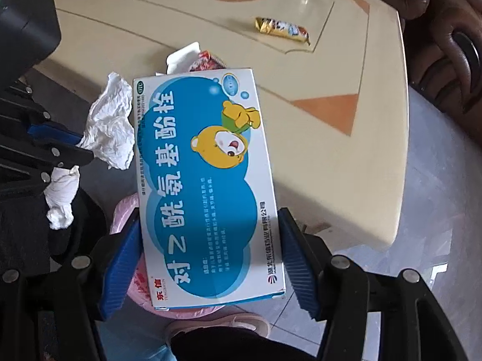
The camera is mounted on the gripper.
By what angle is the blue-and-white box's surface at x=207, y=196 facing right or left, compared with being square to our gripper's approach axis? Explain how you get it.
Normal (right, down, forward): x=0.16, y=-0.13, z=-0.98
Fingers: x=-0.12, y=-0.38, z=0.92
Result: Right by 2°.
